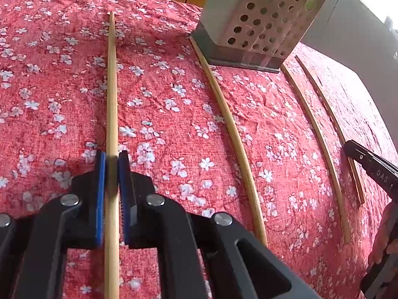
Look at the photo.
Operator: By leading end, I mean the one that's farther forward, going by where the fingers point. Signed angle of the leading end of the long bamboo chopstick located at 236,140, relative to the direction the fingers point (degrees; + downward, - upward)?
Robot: -36
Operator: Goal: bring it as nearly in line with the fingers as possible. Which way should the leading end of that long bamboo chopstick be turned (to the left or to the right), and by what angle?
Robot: turn it right by 3°
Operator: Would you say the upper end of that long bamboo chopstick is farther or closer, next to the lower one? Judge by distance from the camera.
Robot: farther
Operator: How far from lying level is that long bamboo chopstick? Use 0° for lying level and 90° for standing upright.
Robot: 0°
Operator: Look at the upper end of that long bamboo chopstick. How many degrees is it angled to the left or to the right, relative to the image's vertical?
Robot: left by 19°
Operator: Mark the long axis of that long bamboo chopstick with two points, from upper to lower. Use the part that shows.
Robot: 190,37 and 263,247
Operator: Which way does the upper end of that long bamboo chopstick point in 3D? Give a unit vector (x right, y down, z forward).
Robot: (-0.25, -0.89, 0.39)
